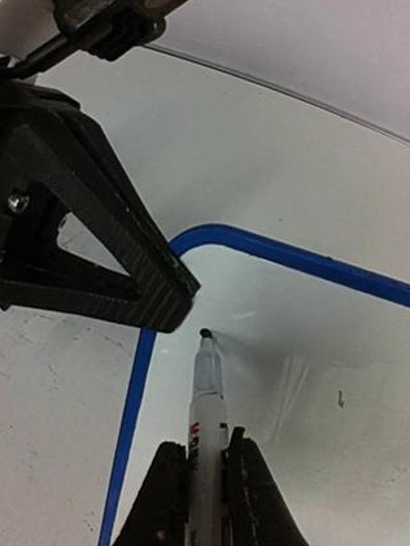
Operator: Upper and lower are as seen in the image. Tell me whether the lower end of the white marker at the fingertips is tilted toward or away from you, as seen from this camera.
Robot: toward
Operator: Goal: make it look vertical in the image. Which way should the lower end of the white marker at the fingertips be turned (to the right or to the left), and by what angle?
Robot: turn it right by 1°
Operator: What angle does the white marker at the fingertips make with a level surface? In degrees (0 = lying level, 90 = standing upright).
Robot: 30°
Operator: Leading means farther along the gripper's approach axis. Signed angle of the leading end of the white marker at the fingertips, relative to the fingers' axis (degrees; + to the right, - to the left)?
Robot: 1
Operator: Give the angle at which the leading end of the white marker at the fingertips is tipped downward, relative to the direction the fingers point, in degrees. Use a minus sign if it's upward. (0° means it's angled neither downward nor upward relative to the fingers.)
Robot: 9
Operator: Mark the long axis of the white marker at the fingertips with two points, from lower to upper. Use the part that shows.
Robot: (x=206, y=545) and (x=208, y=330)
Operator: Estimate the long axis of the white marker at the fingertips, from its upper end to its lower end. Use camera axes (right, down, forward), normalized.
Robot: x=-0.01, y=0.38, z=-0.92
